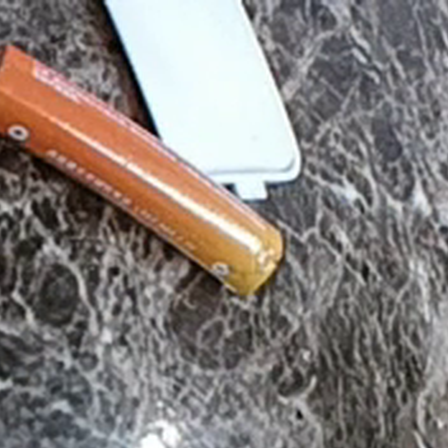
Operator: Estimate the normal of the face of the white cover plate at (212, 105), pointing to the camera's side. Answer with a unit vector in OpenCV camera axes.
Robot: [0.66, -0.27, -0.70]
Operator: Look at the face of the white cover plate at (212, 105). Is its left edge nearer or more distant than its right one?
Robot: nearer
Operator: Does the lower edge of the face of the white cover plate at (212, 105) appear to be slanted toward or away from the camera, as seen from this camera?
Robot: toward the camera
